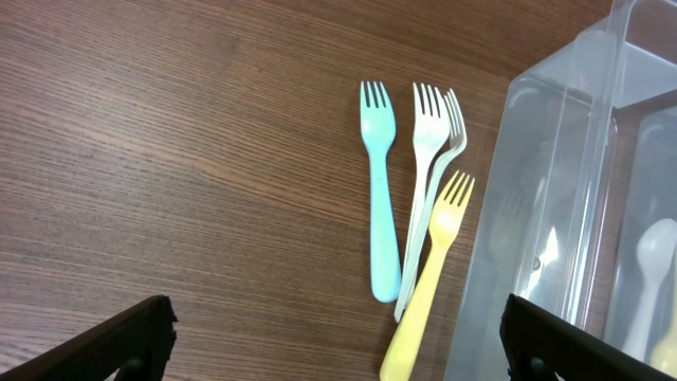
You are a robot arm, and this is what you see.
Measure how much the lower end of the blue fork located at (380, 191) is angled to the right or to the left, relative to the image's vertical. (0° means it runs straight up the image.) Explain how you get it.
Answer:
Ends: lower (386, 302); upper (374, 80)
Result: right by 3°
